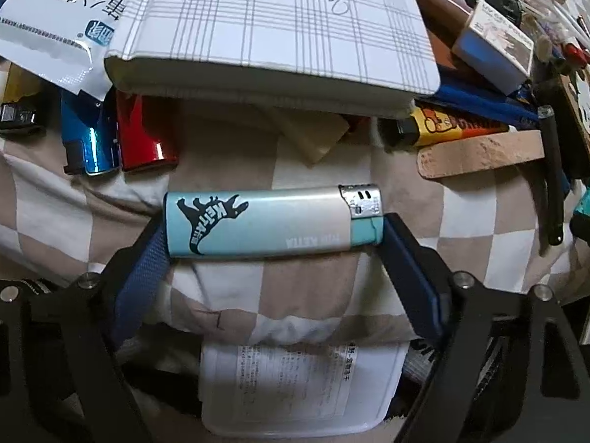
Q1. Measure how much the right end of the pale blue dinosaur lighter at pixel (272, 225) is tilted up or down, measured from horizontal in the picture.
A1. up by 3°

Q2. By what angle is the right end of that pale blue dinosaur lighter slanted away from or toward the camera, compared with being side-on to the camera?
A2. away by 5°

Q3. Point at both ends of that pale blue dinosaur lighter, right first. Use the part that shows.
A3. (384, 214) and (161, 228)

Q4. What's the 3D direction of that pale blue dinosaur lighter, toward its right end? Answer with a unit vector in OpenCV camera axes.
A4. [0.99, -0.07, 0.15]

